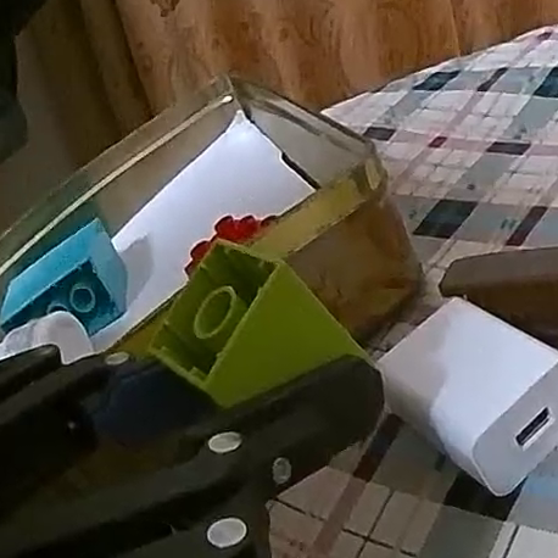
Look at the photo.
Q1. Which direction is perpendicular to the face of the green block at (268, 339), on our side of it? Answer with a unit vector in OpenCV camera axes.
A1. [0.51, 0.11, -0.85]

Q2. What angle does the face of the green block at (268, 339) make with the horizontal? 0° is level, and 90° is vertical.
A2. 88°.

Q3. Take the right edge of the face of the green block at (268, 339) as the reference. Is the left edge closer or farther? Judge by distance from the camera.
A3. Closer.

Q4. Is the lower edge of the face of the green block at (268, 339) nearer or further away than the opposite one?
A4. Further away.

